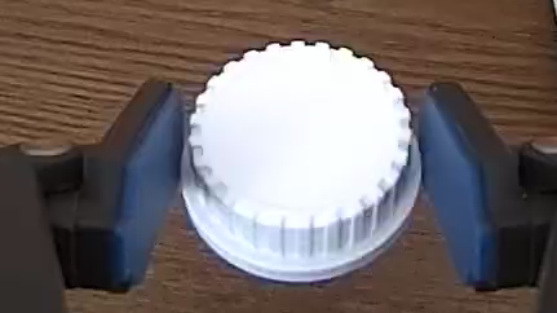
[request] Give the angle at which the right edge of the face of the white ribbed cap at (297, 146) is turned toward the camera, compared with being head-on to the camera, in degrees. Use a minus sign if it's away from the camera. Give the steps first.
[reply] Normal (right, down, forward): [-0.08, -0.57, -0.82]
Result: 4
